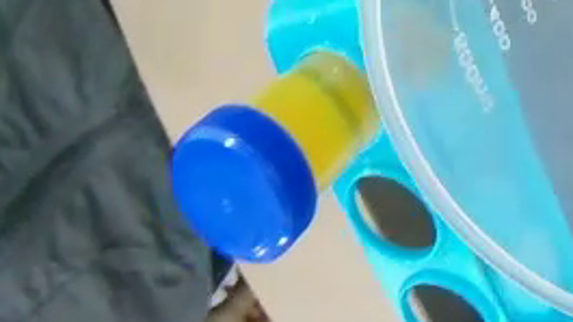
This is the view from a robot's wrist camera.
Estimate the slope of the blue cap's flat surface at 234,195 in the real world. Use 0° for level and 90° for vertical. 10 deg
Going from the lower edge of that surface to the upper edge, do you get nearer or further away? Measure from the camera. nearer
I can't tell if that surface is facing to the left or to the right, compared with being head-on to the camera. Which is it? to the left
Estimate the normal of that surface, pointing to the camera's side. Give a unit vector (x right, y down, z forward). [-0.47, 0.41, -0.78]
